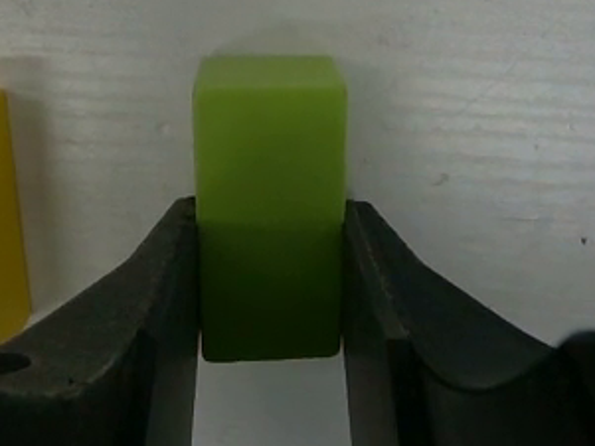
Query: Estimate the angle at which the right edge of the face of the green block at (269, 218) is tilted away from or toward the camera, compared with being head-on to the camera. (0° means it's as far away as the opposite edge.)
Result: away from the camera by 1°
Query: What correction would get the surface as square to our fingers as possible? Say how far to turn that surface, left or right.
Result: turn it left by 3°
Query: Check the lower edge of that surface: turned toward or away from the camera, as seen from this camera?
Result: away from the camera
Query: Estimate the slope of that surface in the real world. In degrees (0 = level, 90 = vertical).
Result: 4°
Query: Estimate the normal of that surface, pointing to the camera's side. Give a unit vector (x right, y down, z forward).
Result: x=0.05, y=0.39, z=-0.92
